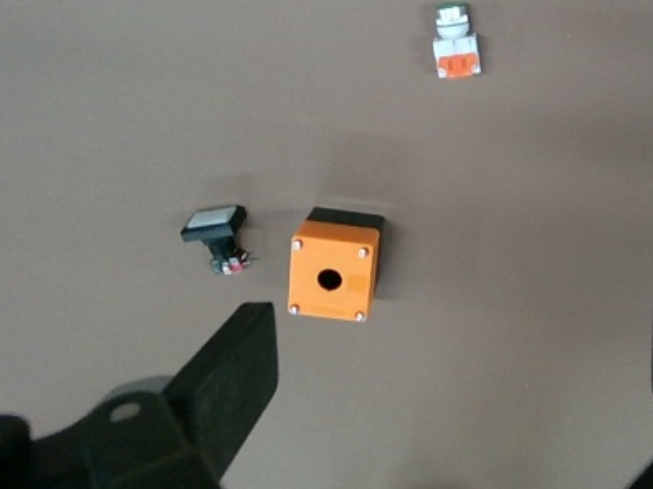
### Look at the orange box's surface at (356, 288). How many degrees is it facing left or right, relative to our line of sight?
12° left

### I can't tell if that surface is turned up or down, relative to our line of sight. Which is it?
down

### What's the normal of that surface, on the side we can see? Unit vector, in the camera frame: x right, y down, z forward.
x=-0.22, y=0.44, z=-0.87

